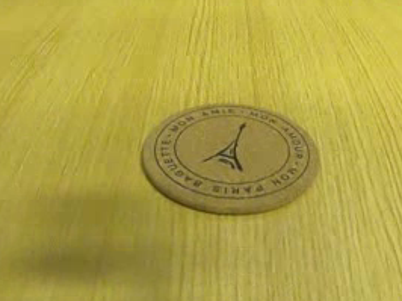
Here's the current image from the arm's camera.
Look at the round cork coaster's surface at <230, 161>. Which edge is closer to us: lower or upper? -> the lower edge
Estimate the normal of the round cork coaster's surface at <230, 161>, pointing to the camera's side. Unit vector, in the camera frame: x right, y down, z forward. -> [0.03, -0.76, -0.65]
